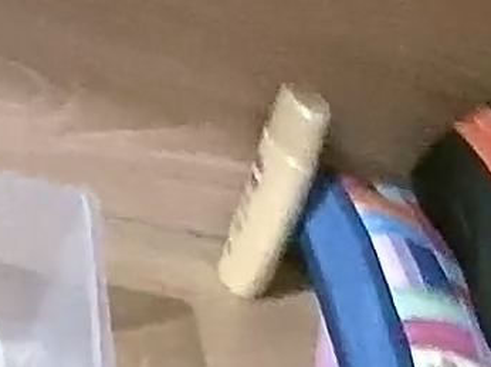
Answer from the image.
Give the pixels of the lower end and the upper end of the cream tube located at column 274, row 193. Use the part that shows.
column 237, row 294 and column 307, row 90
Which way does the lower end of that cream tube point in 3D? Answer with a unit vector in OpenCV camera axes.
(-0.31, 0.86, 0.41)
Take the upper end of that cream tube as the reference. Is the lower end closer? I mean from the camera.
No.
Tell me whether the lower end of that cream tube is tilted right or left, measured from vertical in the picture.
Left.
